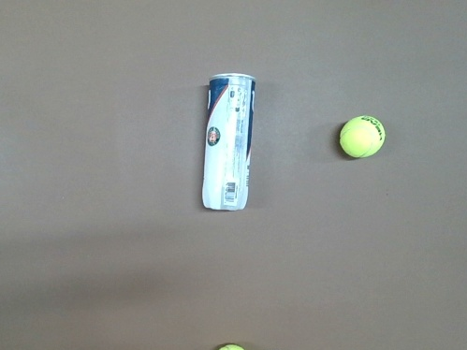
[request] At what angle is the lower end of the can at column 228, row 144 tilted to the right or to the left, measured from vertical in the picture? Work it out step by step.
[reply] Ends: lower column 225, row 210; upper column 231, row 73
Result: 2° left
